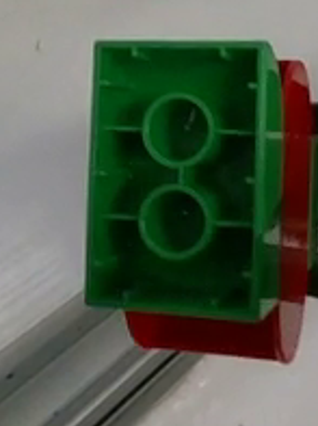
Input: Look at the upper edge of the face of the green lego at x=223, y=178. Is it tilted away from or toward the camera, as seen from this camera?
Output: toward
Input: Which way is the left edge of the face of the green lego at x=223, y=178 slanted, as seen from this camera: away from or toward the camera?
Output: away
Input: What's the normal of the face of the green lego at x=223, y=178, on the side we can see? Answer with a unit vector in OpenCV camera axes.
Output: x=-0.23, y=0.18, z=-0.96
